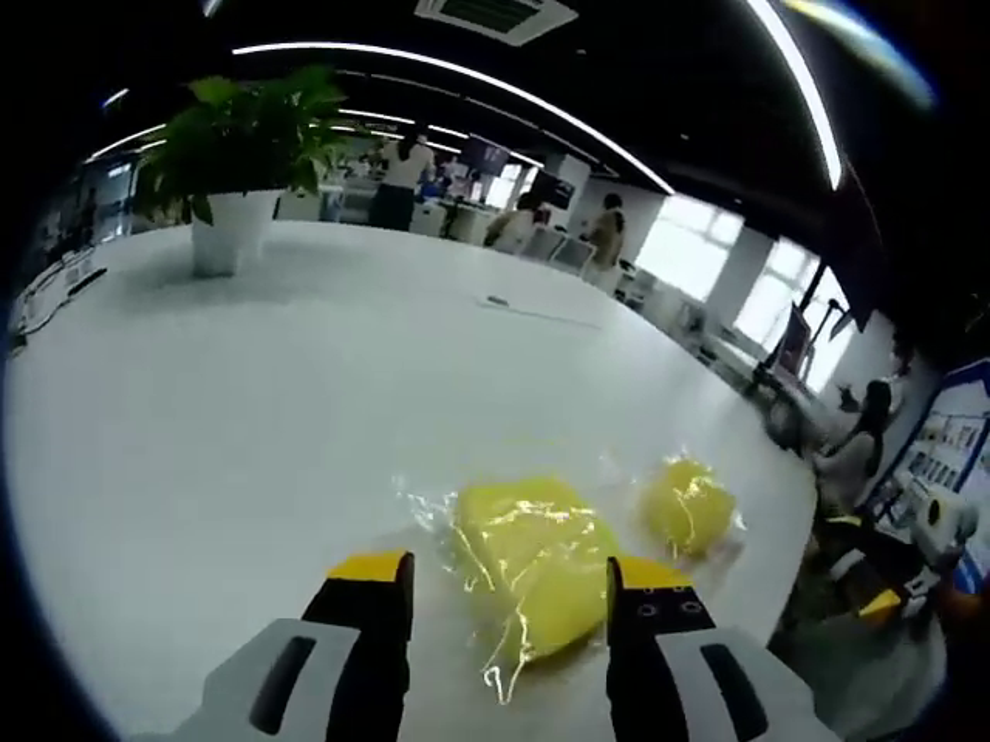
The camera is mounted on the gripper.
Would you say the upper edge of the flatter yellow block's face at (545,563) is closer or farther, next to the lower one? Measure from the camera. farther
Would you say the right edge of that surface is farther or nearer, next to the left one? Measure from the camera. farther
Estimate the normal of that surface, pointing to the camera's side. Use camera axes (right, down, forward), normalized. x=0.32, y=-0.81, z=-0.49
